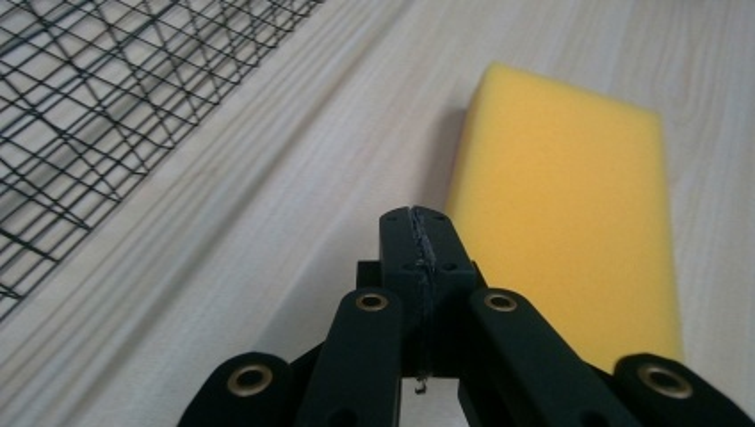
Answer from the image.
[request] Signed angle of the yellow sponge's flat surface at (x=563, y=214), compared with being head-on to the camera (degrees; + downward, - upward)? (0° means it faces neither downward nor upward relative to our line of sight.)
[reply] -30
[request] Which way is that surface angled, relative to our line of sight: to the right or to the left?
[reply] Right.
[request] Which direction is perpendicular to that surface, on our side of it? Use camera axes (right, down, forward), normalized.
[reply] [0.11, -0.43, -0.90]
